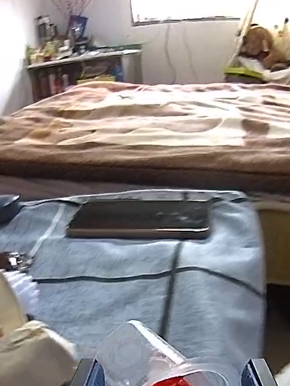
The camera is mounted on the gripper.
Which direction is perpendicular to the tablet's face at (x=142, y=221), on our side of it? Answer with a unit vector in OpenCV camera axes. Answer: x=-0.09, y=-0.91, z=-0.41
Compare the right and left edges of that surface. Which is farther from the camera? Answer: left
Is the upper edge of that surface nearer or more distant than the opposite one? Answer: more distant
